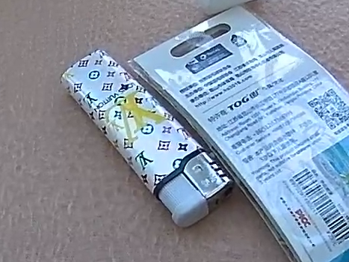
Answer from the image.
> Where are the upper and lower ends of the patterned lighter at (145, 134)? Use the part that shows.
(75, 60) and (210, 213)
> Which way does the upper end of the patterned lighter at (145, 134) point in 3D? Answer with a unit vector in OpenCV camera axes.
(-0.57, -0.63, 0.53)
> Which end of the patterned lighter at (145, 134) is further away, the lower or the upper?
the upper end
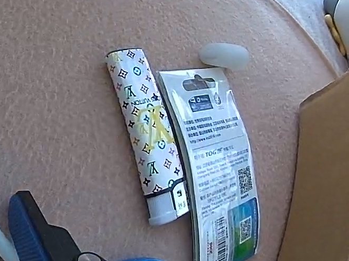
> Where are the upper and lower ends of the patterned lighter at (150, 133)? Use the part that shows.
(121, 47) and (168, 222)
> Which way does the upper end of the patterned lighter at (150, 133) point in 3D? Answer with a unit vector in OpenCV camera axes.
(-0.30, -0.95, 0.12)
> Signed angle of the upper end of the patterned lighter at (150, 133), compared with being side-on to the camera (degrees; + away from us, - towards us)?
8
